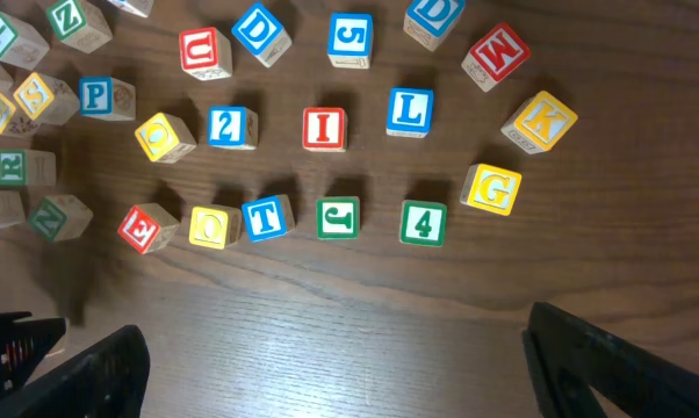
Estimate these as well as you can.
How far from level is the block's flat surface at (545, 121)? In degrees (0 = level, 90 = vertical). 2°
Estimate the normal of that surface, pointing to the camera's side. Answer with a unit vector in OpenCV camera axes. (-0.13, 0.06, -0.99)
